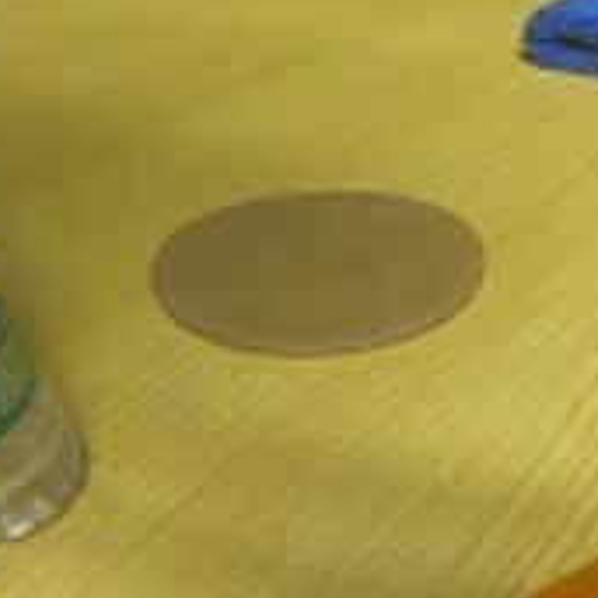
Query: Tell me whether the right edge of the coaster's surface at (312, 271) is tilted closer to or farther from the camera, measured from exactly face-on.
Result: closer
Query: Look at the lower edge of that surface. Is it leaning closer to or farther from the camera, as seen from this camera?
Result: closer
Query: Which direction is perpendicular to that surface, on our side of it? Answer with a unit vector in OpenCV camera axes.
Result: x=-0.13, y=-0.82, z=-0.56
